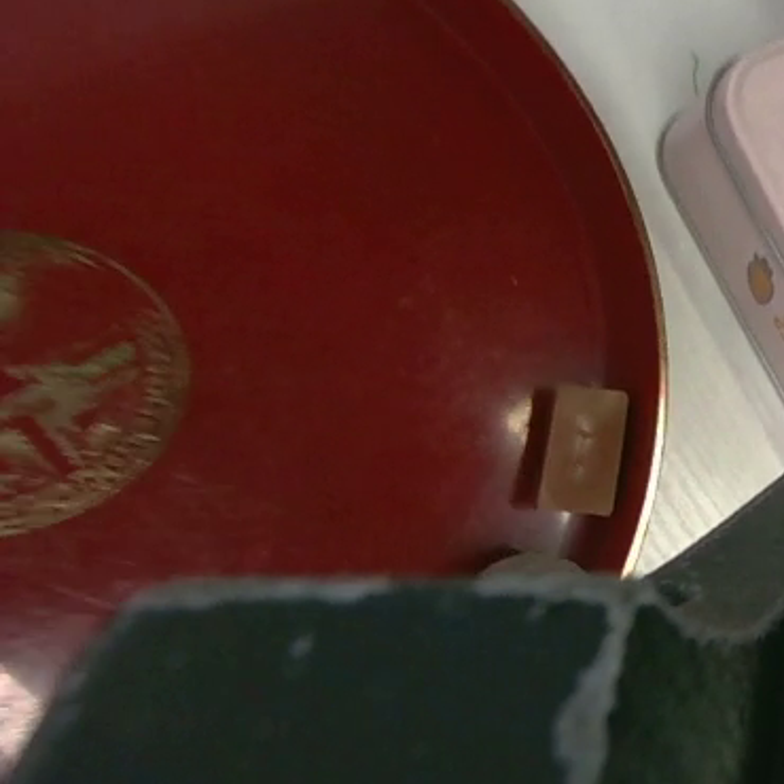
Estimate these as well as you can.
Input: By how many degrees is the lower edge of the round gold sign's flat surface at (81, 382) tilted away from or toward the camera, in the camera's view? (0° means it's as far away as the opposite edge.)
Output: 5 degrees toward
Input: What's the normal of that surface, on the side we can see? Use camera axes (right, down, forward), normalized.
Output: [0.07, -0.07, -0.99]
